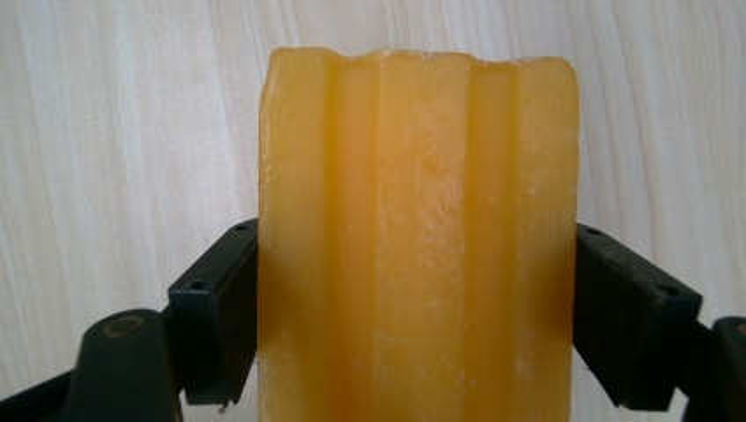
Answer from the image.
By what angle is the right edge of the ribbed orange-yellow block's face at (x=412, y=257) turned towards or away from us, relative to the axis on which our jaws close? 1 degree towards us
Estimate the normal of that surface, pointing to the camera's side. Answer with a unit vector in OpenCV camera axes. [-0.01, 0.01, -1.00]
